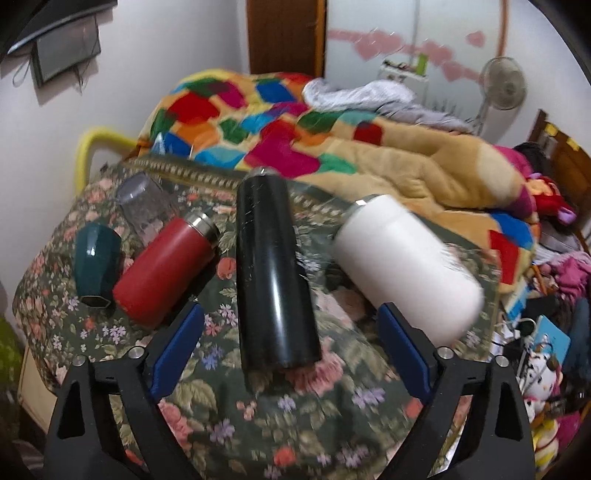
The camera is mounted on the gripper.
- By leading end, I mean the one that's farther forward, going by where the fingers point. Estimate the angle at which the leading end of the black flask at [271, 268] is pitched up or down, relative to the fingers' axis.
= up by 41°
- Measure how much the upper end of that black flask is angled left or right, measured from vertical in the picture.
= left by 7°
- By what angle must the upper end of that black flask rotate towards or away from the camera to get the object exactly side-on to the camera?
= turn it towards the camera by 36°
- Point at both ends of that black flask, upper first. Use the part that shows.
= [261, 167] and [284, 368]
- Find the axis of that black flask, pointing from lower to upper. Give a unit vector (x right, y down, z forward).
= x=-0.15, y=-0.81, z=0.57
